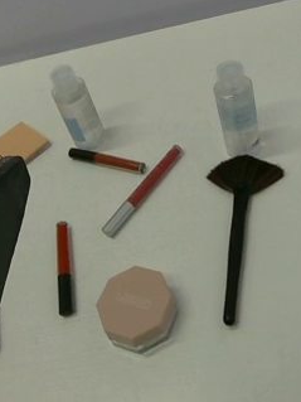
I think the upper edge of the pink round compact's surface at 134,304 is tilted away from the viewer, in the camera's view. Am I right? Yes
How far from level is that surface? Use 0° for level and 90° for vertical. 3 degrees
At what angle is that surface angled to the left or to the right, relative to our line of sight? Left by 18 degrees
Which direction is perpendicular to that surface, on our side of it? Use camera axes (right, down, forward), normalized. [-0.25, -0.56, -0.79]
